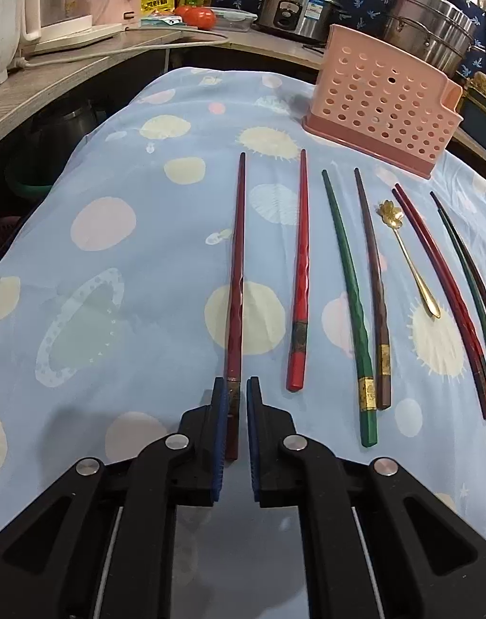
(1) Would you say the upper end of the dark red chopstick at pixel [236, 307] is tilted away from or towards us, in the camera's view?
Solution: Away from us
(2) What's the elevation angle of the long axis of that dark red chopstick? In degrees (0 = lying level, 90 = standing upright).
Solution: 0°
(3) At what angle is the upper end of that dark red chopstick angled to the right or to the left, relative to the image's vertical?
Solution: To the right by 2°
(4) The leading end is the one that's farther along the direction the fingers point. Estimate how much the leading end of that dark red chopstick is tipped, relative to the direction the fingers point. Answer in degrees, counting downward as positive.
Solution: -45
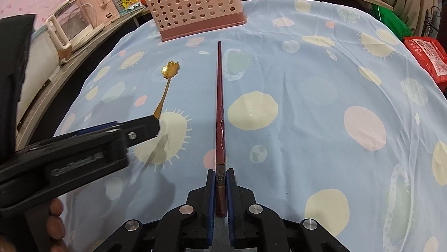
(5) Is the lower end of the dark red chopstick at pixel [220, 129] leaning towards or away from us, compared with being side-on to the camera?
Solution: Towards us
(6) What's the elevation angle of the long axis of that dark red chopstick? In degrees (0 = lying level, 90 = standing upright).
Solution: 2°
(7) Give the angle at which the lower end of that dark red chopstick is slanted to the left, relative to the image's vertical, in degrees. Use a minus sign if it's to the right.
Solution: -1
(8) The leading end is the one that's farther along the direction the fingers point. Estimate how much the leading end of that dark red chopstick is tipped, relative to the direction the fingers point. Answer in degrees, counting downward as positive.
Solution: -38
